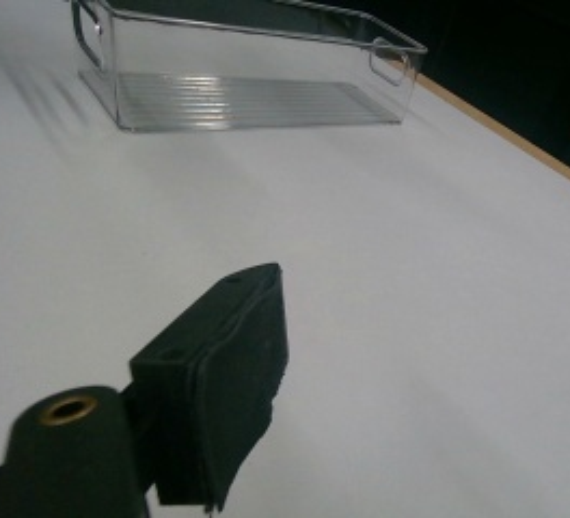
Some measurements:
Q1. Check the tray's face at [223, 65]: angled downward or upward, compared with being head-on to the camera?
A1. Downward.

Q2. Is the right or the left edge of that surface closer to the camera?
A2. The left edge.

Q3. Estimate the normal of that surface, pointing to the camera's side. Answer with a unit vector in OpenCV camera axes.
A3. [0.48, 0.79, -0.39]

